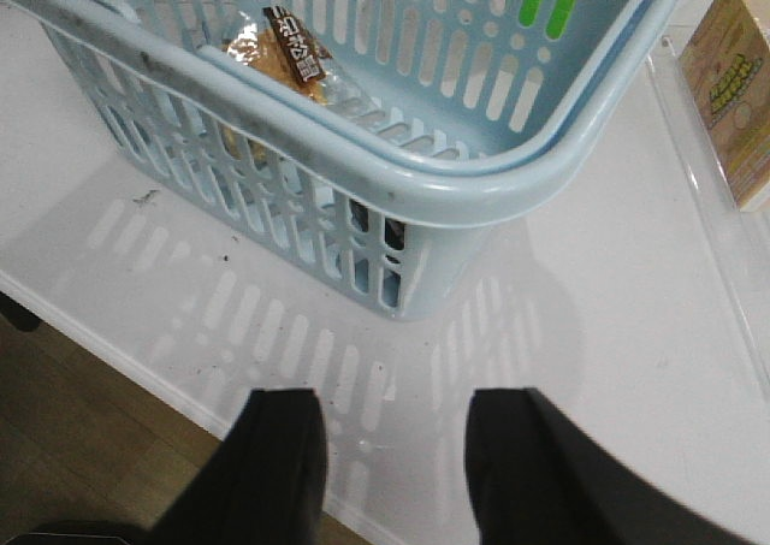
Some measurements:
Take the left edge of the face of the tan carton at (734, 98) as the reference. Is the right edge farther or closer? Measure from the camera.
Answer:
closer
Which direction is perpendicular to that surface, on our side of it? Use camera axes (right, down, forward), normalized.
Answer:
(-0.99, 0.00, -0.10)
